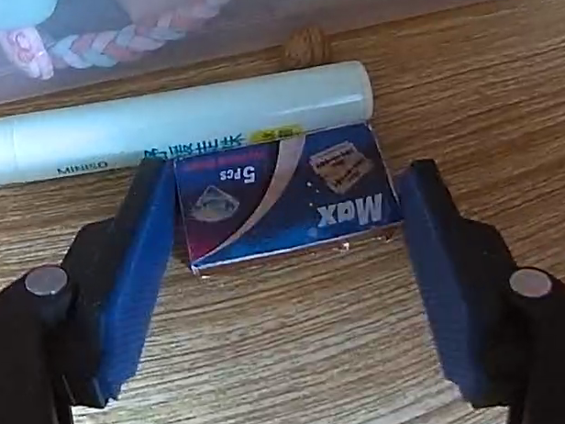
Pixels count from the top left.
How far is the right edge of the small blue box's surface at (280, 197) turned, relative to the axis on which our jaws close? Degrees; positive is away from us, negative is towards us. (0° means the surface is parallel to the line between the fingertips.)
2
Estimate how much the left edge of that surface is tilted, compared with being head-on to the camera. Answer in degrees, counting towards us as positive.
2
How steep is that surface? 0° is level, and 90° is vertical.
2 deg
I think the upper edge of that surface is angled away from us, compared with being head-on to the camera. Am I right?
yes
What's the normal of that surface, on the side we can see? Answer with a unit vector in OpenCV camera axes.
(0.04, -0.27, -0.96)
